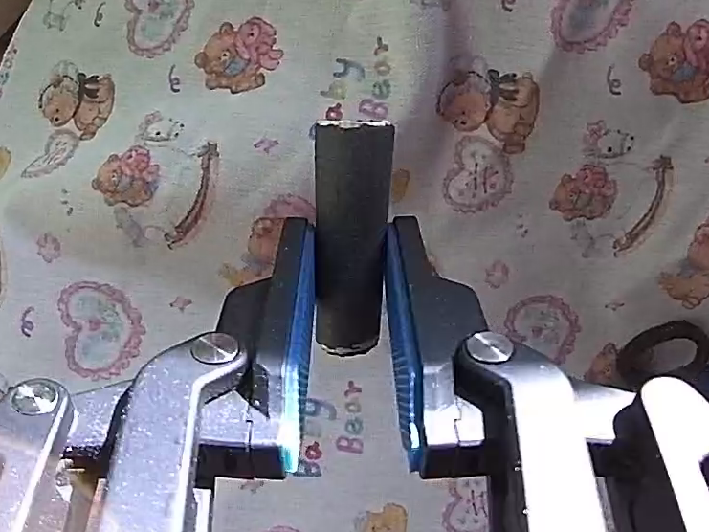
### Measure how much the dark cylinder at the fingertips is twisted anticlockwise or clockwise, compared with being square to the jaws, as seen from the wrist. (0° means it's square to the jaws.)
clockwise by 1 deg

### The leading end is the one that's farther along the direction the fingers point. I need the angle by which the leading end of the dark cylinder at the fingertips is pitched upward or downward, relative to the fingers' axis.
upward by 73 deg

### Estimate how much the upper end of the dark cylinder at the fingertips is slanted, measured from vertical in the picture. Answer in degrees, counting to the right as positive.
2

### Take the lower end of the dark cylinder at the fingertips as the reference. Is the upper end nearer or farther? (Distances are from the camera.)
nearer

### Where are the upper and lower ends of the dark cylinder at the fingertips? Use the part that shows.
column 353, row 121 and column 347, row 354

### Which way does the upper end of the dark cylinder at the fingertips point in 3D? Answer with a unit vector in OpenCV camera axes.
[0.03, -0.96, -0.27]

